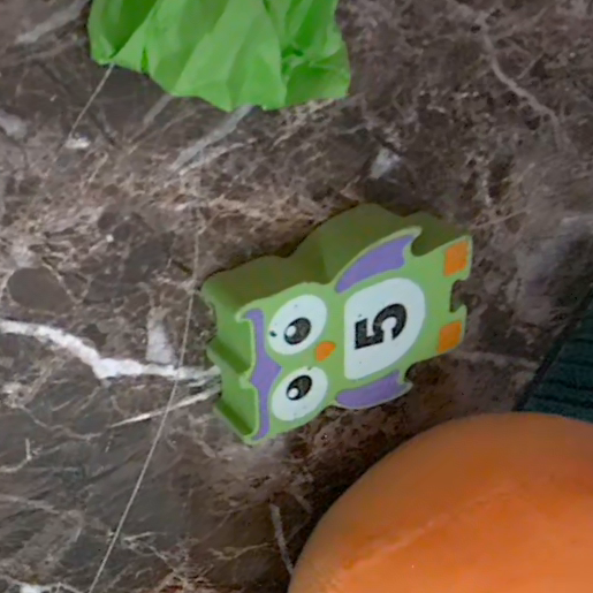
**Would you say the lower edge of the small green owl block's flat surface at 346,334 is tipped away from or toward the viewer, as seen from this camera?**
away from the viewer

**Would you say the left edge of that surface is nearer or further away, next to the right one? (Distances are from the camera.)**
nearer

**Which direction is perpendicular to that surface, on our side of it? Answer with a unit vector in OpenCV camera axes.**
(0.57, 0.42, -0.70)

